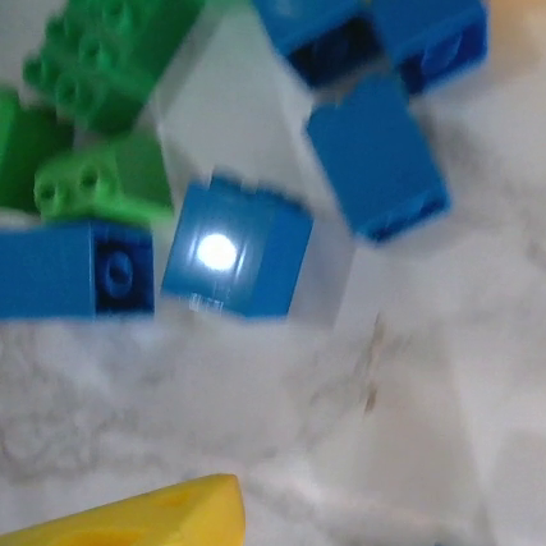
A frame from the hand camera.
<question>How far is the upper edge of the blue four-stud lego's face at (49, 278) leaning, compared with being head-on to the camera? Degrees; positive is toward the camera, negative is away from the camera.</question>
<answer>-1</answer>
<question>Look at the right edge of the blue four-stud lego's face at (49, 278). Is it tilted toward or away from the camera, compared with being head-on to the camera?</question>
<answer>toward</answer>
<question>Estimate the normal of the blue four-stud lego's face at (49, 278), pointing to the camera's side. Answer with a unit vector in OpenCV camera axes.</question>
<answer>x=-0.41, y=-0.04, z=-0.91</answer>
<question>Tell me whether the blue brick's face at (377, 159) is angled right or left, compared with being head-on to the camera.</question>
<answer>left</answer>
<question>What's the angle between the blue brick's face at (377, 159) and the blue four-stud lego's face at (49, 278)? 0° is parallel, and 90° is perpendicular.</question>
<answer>1°</answer>
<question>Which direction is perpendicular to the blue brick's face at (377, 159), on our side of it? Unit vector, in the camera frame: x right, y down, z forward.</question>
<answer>x=-0.43, y=-0.04, z=-0.90</answer>
